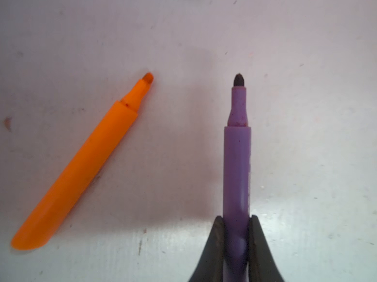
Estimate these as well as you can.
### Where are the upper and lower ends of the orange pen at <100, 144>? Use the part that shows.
<152, 74> and <22, 250>

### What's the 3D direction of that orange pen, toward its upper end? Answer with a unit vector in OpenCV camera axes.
x=0.56, y=-0.82, z=-0.06

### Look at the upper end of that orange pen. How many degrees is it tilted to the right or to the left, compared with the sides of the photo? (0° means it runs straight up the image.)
36 deg to the right

